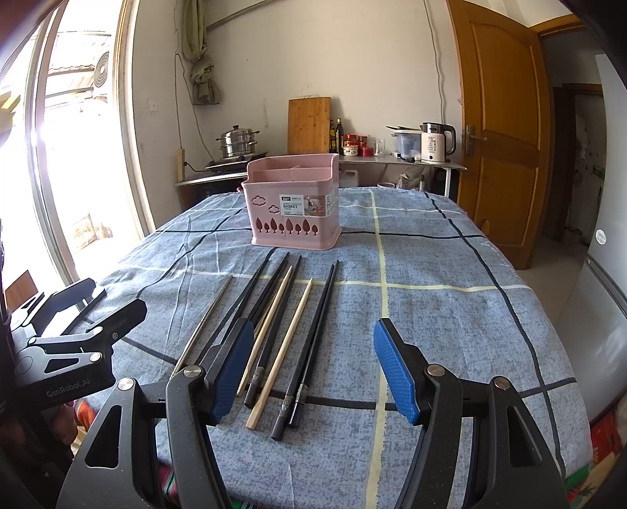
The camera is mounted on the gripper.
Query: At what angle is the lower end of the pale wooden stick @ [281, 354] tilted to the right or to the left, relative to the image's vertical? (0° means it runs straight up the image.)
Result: 23° left
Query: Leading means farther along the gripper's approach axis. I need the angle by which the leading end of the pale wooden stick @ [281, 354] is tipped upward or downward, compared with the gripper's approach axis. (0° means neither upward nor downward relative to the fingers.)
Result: 18° up
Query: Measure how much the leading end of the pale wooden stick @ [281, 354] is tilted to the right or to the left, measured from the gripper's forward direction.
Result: 14° right
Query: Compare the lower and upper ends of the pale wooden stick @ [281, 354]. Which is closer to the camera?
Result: lower
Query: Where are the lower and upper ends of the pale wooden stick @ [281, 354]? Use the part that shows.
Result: [249, 429] and [312, 279]
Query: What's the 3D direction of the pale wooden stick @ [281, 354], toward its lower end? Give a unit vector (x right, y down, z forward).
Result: [-0.23, 0.49, -0.84]
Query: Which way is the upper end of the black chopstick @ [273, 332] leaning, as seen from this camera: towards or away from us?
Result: away
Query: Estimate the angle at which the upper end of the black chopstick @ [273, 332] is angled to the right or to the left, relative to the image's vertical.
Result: 19° right
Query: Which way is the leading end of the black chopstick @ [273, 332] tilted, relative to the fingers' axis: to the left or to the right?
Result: right
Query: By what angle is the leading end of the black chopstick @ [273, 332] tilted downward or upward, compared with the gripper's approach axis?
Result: 17° up
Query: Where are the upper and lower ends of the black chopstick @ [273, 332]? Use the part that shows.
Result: [300, 255] and [247, 407]
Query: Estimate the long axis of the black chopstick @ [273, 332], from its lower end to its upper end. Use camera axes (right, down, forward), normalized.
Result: [0.13, -0.49, 0.86]
